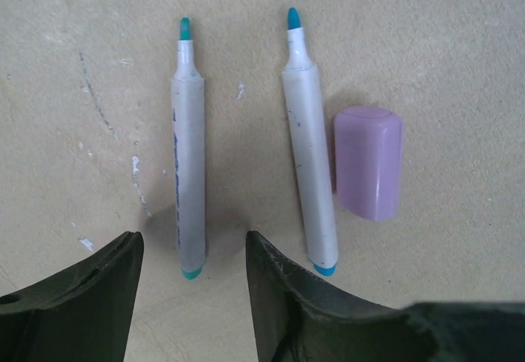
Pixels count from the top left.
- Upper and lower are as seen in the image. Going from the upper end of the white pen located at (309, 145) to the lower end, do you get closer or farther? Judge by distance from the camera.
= Farther
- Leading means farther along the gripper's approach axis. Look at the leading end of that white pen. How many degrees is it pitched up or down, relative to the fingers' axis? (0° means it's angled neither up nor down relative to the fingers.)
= Up by 66°
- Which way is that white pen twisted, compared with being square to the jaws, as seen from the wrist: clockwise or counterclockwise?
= Counterclockwise
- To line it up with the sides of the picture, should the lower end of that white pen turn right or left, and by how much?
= Turn it left by 7°
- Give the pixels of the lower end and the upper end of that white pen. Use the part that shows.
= (325, 275) and (292, 7)
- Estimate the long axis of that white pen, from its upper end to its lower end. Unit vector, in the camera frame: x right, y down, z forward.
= (0.17, 0.89, 0.42)
